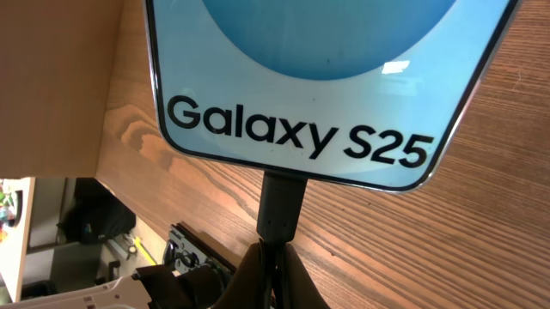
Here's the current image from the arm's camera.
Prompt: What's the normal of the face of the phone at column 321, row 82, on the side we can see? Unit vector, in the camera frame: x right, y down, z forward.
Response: x=-0.17, y=0.45, z=-0.88

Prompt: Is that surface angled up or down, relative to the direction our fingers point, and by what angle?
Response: Down by 3 degrees.

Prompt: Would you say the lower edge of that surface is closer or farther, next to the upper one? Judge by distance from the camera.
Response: Farther.

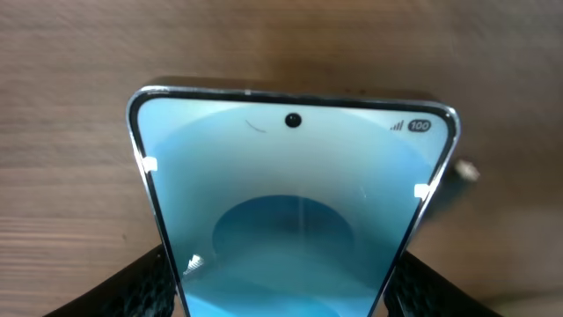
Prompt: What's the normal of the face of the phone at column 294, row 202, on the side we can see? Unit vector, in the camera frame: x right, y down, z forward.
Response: x=-0.01, y=0.50, z=-0.87

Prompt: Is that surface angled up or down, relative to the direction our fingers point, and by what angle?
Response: Down by 4 degrees.

